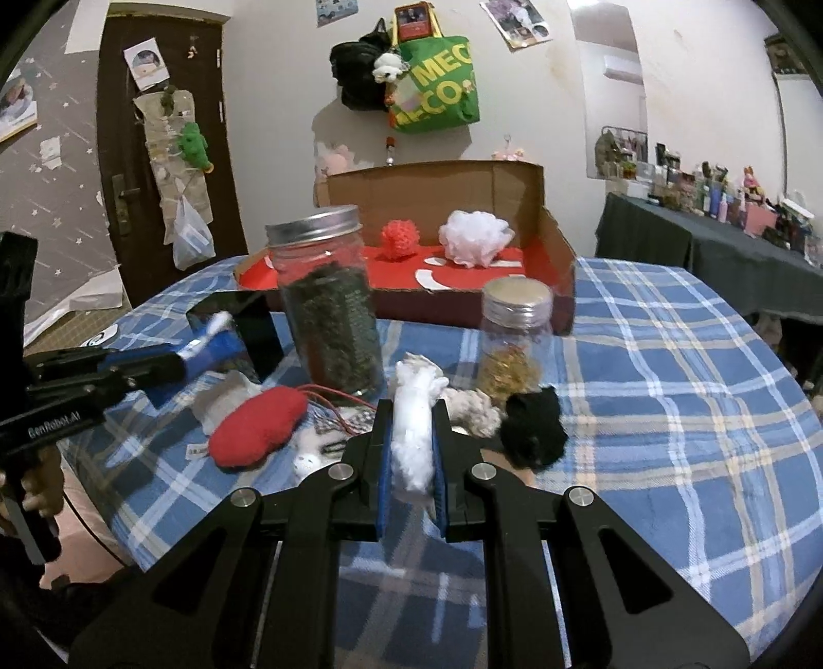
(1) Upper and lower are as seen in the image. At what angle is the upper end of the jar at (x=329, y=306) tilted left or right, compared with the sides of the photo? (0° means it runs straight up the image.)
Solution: Left by 11 deg.
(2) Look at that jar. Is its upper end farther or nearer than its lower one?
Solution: Nearer.
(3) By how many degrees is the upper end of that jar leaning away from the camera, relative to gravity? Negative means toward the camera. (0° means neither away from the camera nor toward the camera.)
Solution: 3
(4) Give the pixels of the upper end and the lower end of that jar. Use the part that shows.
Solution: (x=312, y=210) and (x=351, y=401)
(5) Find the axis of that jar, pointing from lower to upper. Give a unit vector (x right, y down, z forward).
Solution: (-0.08, -0.87, -0.48)
